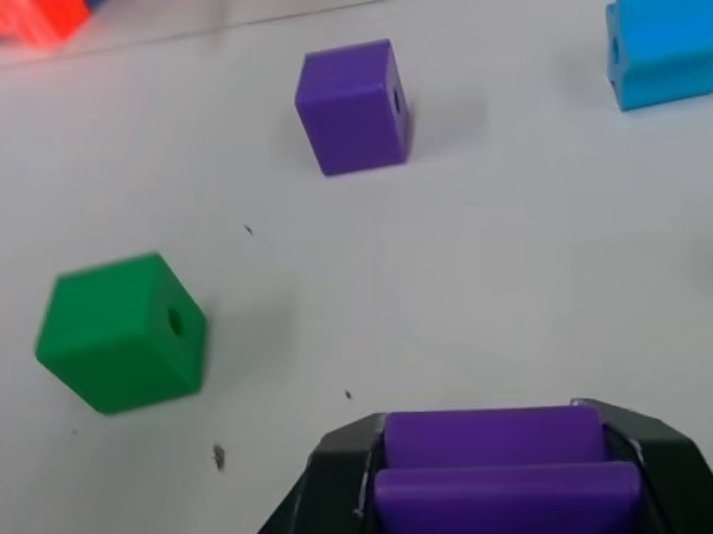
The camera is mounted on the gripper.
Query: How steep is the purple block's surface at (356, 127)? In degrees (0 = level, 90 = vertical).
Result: 87 deg
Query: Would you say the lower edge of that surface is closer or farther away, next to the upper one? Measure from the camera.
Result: farther away
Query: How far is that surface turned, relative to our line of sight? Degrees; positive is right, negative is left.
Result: -5
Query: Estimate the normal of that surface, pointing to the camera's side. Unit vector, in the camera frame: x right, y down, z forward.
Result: (-0.07, 0.67, -0.74)
